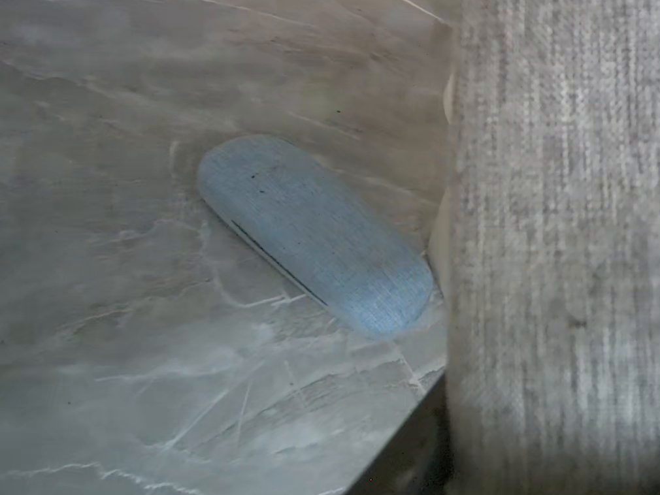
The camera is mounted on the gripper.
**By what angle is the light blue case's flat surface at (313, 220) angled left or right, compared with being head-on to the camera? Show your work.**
Normal (right, down, forward): [0.15, -0.49, -0.86]
Result: Right by 10°

